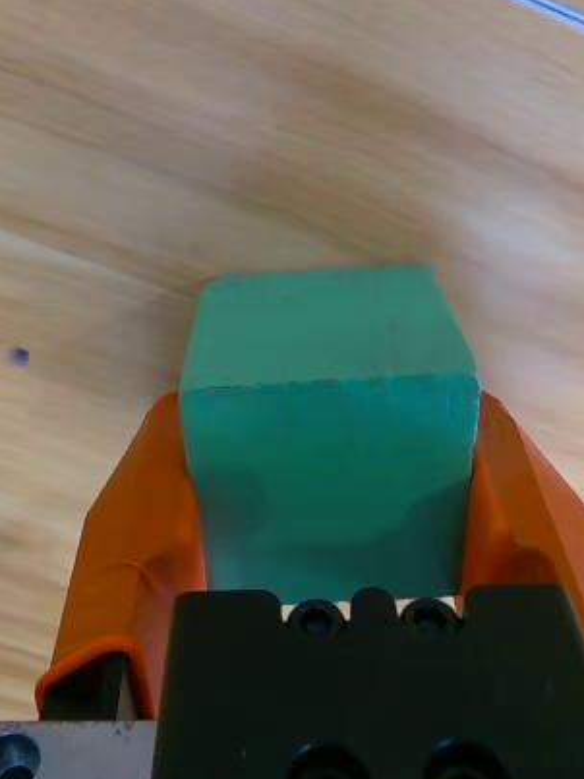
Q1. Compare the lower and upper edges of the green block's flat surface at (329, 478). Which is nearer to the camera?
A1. Upper

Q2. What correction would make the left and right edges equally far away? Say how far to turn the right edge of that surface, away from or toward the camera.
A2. Turn it 4 degrees toward the camera

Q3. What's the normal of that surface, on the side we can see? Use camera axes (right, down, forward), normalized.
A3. [0.01, 0.51, -0.86]

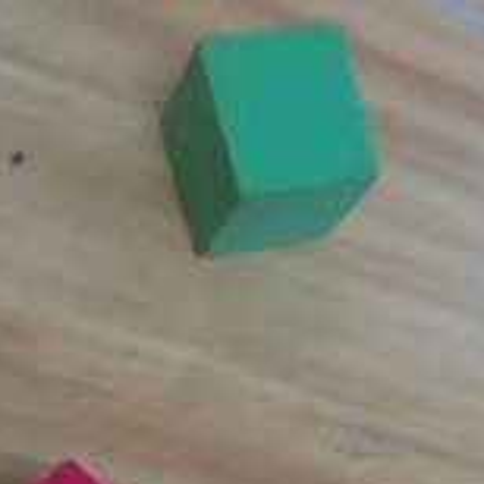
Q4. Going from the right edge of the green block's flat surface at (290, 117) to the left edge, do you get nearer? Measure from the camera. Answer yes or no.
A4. Yes

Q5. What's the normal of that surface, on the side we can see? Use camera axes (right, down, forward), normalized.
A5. [0.28, -0.38, -0.88]

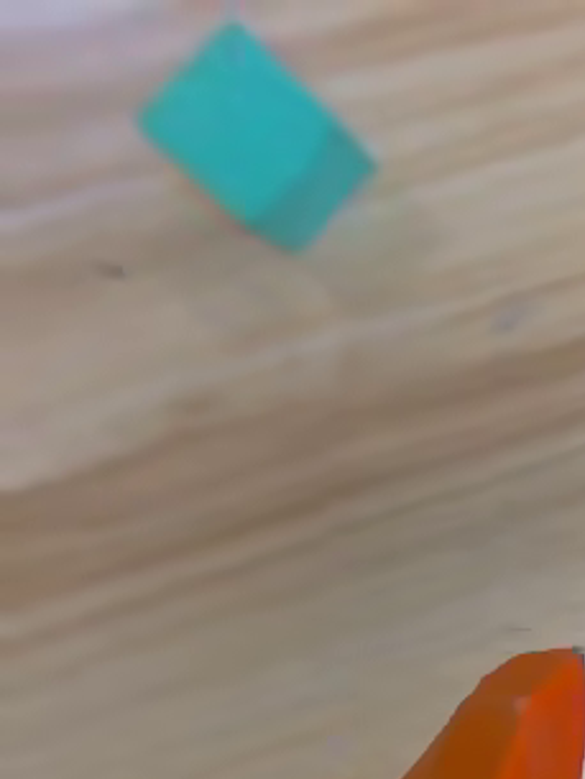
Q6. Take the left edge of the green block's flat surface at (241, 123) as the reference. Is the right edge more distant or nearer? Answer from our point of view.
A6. Nearer

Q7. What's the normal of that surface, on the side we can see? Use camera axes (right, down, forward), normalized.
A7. [-0.31, -0.06, -0.95]

